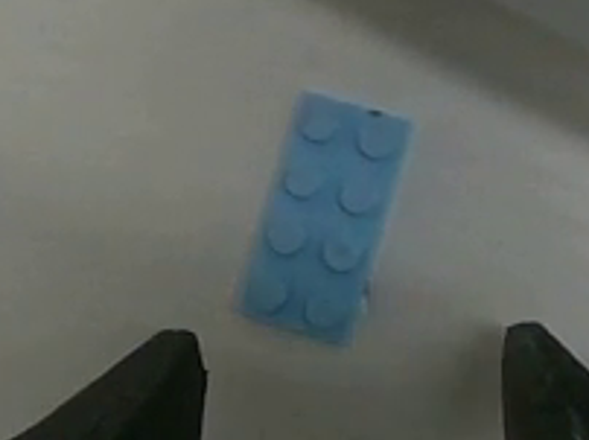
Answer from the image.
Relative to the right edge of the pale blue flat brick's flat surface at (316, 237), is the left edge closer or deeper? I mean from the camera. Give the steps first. Normal (right, down, forward): [-0.28, -0.07, -0.96]
Result: Deeper
